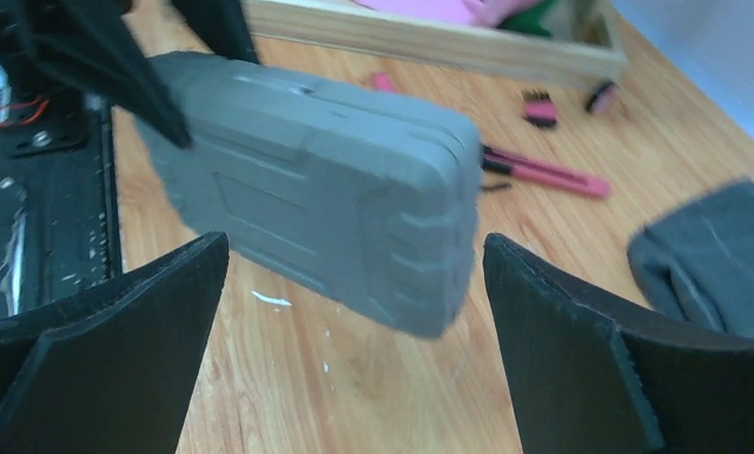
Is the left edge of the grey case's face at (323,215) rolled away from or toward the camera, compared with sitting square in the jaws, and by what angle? 31° away
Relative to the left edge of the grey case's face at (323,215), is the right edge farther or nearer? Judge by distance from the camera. Nearer
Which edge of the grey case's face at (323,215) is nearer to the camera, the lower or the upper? Upper
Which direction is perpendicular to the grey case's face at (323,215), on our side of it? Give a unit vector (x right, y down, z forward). x=-0.51, y=0.62, z=-0.60
